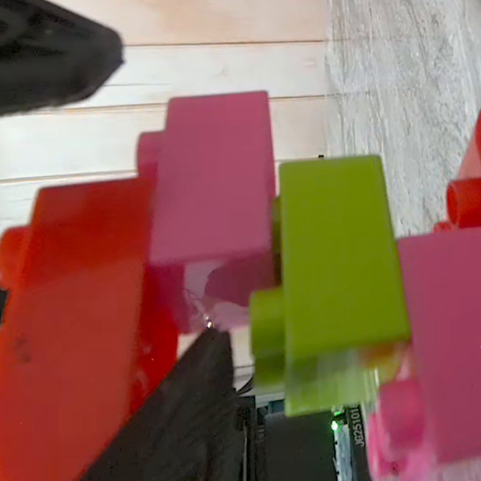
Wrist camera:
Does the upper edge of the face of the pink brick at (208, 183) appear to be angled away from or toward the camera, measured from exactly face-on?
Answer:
away
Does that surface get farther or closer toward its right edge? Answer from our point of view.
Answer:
closer
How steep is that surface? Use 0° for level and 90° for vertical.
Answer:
88°
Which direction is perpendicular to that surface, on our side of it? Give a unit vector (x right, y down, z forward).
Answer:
[-0.12, -0.52, -0.84]
